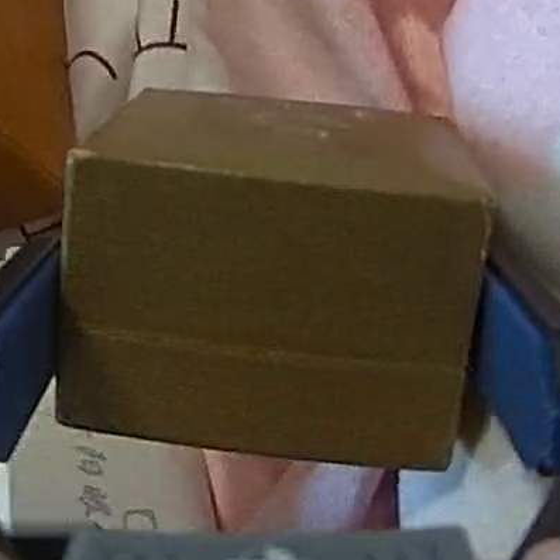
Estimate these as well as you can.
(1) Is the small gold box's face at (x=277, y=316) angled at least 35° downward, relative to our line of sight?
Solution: no
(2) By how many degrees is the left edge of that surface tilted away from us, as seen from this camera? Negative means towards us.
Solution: 7
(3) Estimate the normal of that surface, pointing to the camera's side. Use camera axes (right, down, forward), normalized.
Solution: (-0.11, 0.35, -0.93)
